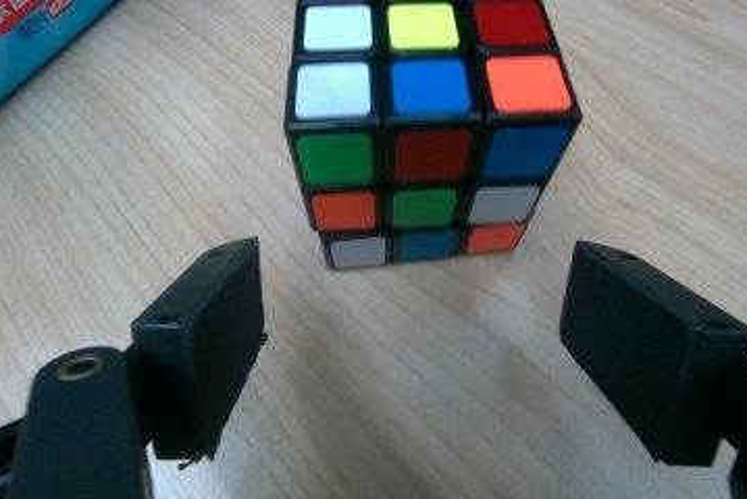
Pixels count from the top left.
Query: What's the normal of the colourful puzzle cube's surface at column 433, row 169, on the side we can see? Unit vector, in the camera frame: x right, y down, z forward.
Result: (0.05, 0.86, -0.51)
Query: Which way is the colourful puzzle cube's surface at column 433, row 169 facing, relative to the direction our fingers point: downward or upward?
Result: down
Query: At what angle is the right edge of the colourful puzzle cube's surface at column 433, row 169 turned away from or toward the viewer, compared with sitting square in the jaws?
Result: away by 3°
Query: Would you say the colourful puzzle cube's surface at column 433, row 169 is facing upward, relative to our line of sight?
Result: no
